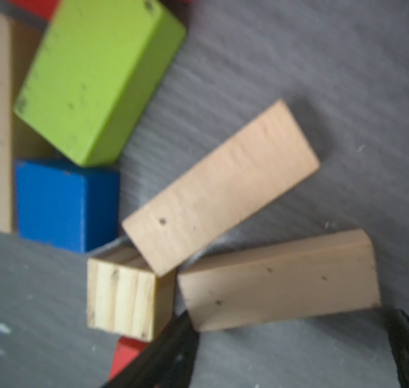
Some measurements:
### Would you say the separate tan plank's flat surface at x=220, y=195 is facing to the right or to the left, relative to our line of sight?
To the left

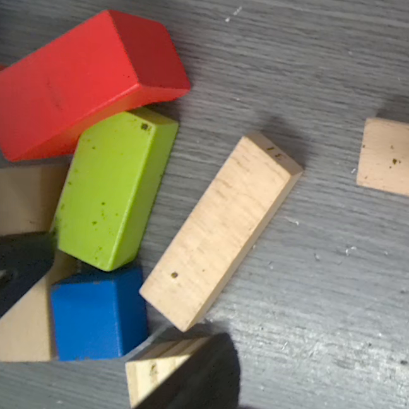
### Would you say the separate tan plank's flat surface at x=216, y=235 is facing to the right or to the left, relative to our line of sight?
To the left

